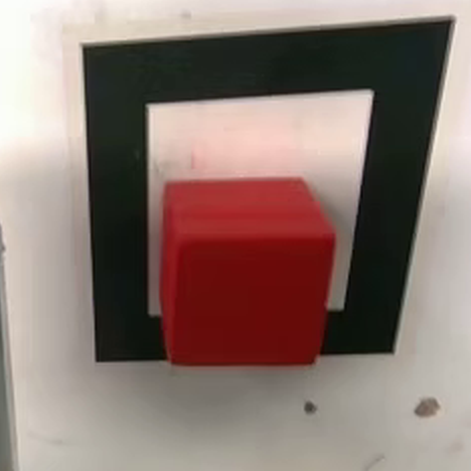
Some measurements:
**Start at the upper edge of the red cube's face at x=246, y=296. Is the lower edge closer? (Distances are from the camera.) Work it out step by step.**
Normal (right, down, forward): x=0.13, y=0.46, z=-0.88
Result: No.

